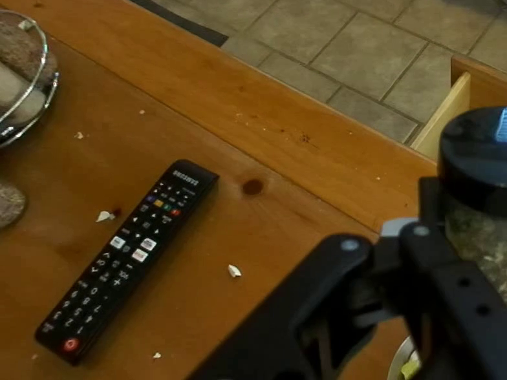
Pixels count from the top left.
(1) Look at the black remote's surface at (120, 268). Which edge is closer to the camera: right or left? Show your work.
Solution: Normal (right, down, forward): x=-0.32, y=-0.39, z=-0.86
Result: The right edge
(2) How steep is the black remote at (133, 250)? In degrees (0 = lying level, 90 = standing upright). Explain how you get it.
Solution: Ends: upper (199, 164); lower (51, 355)
Axis, lower to upper (right, down, forward): x=0.54, y=-0.82, z=0.18
Up: x=-0.36, y=-0.42, z=-0.83
Result: 0°
